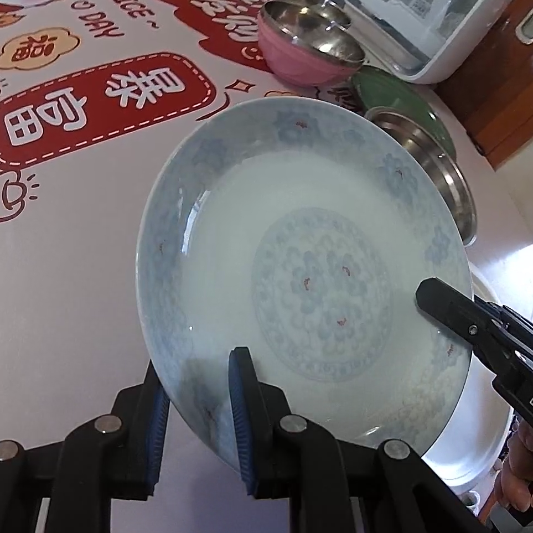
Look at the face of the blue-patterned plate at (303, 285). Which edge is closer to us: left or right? left
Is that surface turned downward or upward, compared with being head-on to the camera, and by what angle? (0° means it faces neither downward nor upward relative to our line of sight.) 10 deg up
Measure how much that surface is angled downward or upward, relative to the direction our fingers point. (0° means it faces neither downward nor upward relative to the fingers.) 26 deg up
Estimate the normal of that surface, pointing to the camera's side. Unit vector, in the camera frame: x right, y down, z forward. (0.44, -0.20, -0.87)
